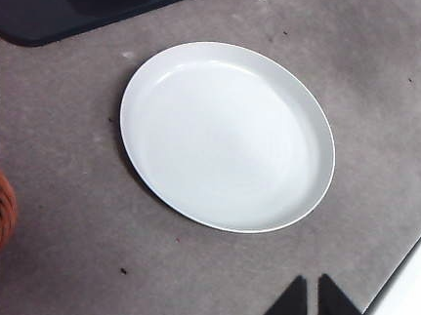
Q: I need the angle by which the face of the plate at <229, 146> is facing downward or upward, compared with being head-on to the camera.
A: upward by 30°
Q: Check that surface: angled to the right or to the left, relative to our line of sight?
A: to the right
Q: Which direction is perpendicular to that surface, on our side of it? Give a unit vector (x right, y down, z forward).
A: (0.25, -0.46, -0.85)
